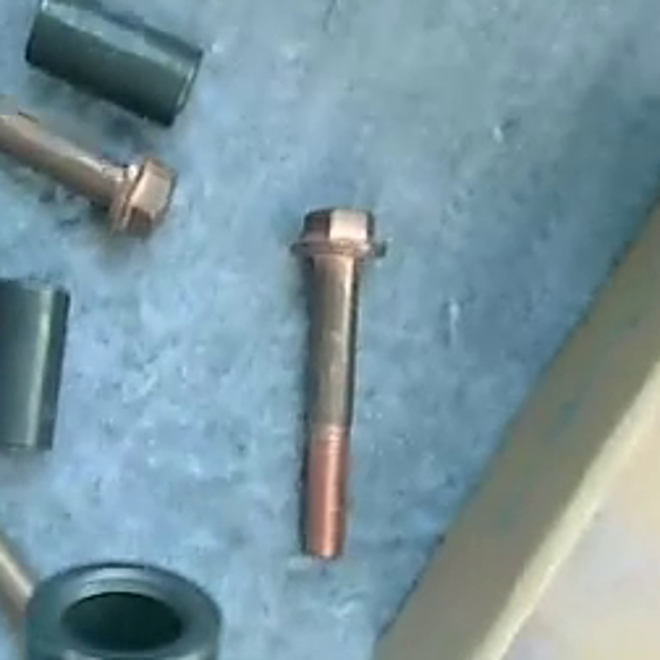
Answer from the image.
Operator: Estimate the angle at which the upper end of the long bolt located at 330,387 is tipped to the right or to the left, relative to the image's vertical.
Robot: 3° to the right
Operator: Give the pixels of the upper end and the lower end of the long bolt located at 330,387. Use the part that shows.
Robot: 339,210 and 321,558
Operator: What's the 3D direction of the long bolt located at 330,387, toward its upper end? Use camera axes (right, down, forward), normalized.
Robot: [0.04, -1.00, 0.03]
